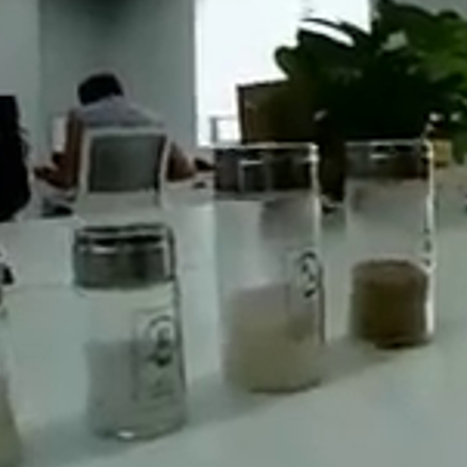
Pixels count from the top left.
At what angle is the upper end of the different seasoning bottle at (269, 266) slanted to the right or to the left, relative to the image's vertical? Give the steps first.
Ends: upper (262, 143); lower (277, 389)
Result: 3° to the left
